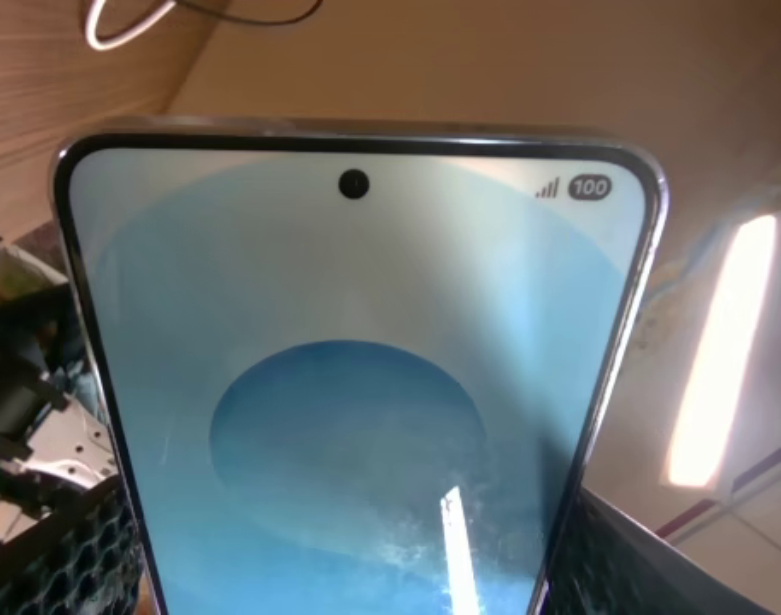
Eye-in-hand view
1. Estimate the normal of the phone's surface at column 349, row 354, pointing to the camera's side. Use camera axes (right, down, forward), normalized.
[0.03, 0.44, -0.90]
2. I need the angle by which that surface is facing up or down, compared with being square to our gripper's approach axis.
0°.
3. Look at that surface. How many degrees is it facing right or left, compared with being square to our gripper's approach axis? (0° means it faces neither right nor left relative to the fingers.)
2° left.
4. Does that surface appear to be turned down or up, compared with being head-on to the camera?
Down.
